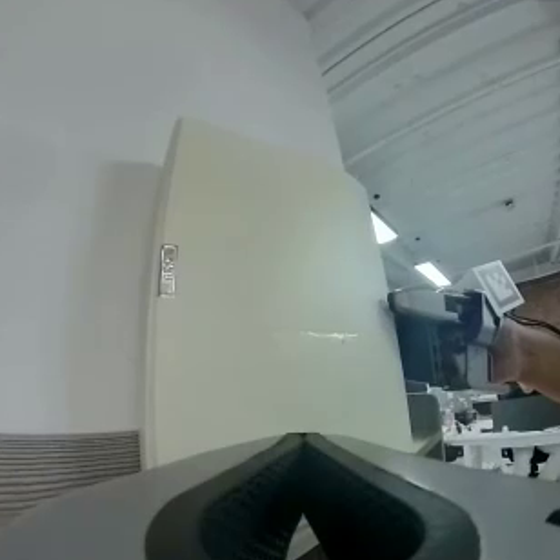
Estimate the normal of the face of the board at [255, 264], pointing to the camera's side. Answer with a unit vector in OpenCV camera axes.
x=0.33, y=-0.38, z=-0.87
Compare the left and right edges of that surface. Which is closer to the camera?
the left edge
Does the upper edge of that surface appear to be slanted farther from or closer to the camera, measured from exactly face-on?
farther from the camera
